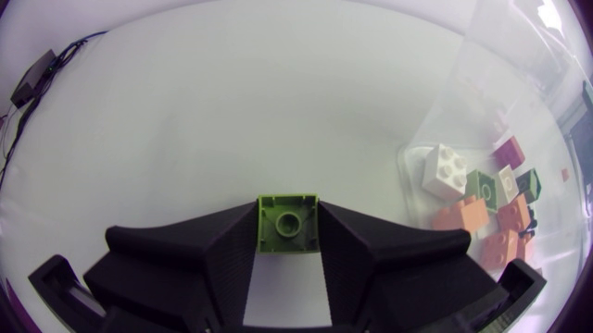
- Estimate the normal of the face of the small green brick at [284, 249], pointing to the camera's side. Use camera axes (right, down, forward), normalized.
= [0.04, -0.25, -0.97]
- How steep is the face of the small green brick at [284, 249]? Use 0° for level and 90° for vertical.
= 9°
